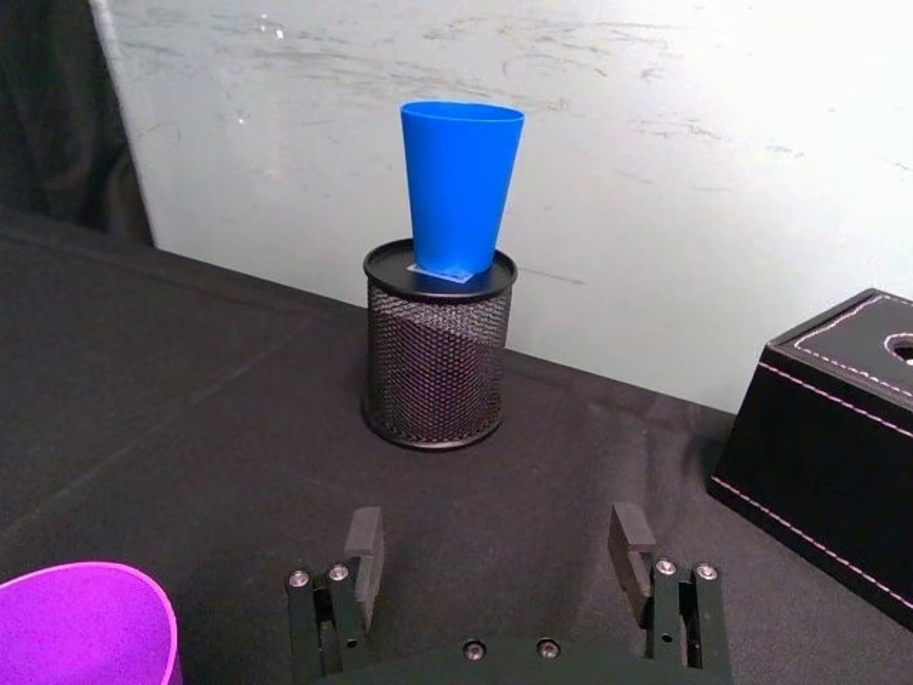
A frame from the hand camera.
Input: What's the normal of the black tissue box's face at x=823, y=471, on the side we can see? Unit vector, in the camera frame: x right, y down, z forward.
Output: [-0.80, 0.27, -0.53]
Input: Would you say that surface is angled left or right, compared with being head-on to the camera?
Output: Left.
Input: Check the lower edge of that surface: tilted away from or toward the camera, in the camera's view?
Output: Away from the camera.
